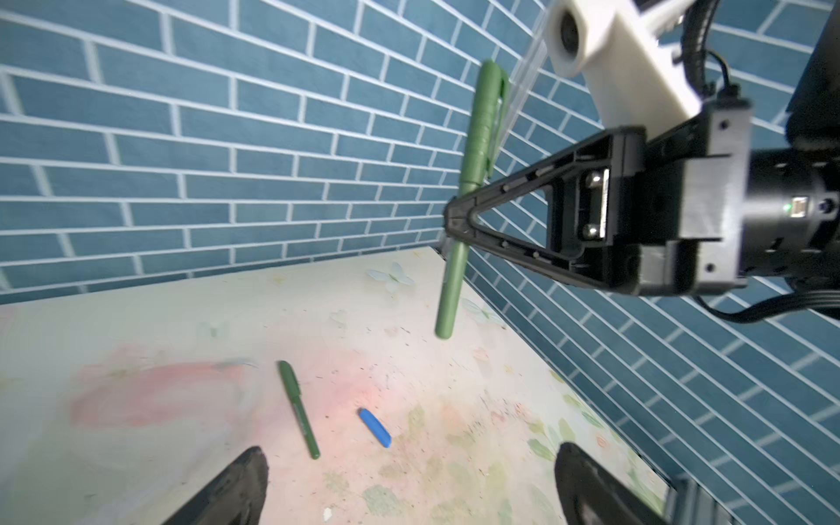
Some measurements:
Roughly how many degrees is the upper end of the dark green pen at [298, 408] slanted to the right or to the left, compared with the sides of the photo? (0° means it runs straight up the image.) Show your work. Ends: upper [281, 360]; lower [316, 458]
Result: 19° left
